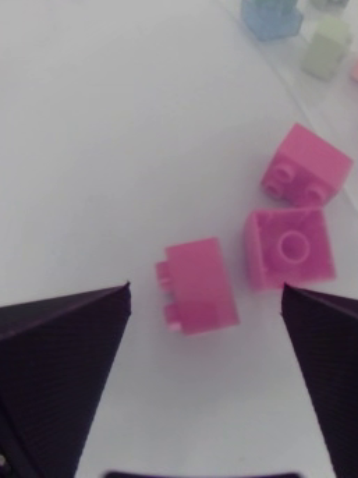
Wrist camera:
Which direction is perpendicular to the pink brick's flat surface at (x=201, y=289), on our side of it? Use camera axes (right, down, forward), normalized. [-0.03, -0.27, -0.96]
